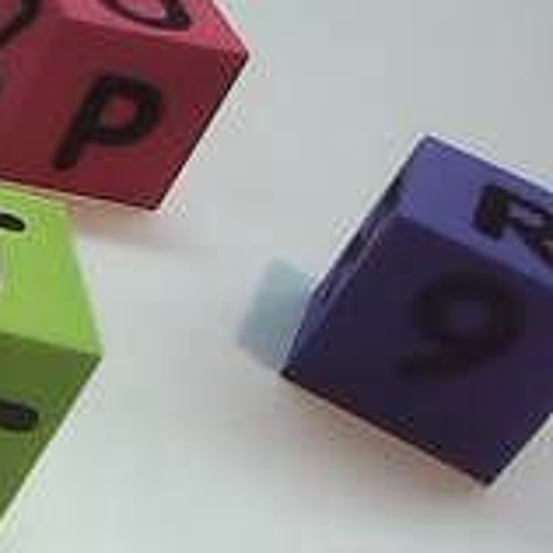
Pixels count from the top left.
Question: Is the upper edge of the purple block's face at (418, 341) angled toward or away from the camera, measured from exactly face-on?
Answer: Toward

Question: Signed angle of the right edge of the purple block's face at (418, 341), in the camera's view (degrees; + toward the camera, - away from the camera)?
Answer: 7

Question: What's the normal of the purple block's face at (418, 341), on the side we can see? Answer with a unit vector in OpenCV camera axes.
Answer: x=-0.17, y=0.40, z=-0.90

